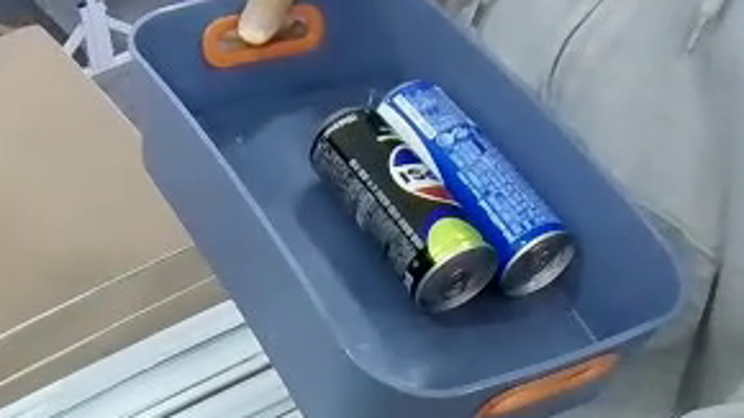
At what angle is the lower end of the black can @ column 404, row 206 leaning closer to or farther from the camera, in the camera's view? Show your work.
Ends: lower column 474, row 296; upper column 329, row 119
Axis, upper to lower (right, down, forward): (0.53, 0.68, -0.50)
Result: closer by 30°
